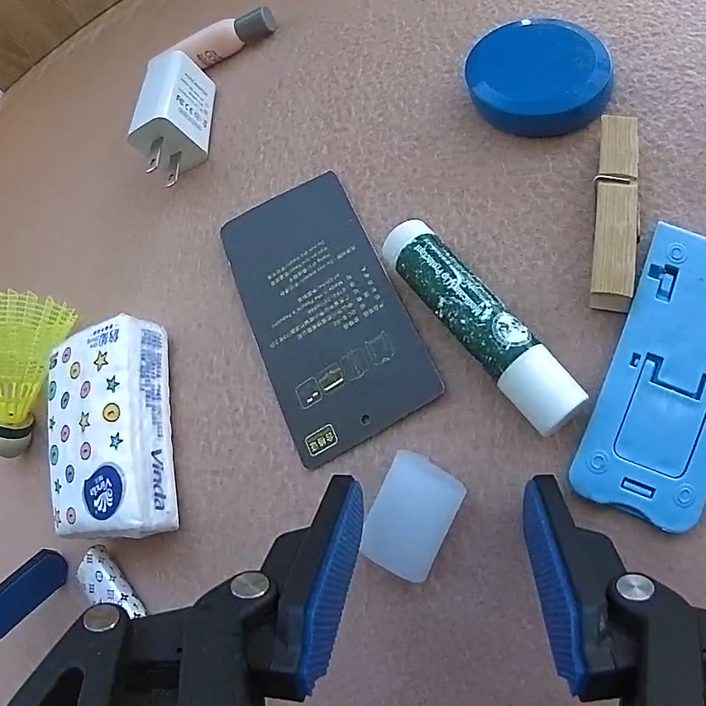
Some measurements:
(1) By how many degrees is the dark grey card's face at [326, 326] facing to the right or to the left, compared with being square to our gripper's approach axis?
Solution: left by 18°
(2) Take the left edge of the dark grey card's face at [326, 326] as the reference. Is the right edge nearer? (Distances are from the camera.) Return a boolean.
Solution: true
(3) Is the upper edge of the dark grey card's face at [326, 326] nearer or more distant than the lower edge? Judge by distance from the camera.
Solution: more distant
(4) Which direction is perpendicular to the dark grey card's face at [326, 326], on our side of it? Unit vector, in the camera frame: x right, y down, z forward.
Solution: [-0.42, -0.23, -0.87]
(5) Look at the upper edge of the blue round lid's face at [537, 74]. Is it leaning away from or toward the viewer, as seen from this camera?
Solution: away
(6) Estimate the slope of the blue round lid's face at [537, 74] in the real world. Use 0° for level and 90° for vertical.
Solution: 2°
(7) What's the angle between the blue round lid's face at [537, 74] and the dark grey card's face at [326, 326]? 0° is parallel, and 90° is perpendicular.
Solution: 2°
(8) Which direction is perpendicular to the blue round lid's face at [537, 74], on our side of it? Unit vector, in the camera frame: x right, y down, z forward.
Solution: [-0.42, -0.20, -0.88]
